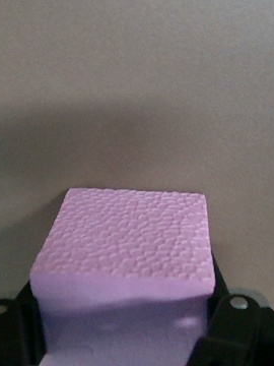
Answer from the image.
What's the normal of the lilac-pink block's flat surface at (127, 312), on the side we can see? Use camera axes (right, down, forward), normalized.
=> [-0.07, 0.38, -0.92]
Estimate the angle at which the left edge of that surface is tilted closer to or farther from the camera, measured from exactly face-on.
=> farther from the camera by 6°
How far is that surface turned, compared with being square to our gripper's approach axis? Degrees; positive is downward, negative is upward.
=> 7
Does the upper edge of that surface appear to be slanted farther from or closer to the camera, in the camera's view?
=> closer to the camera
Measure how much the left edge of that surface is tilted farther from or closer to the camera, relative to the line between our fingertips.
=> farther from the camera by 2°
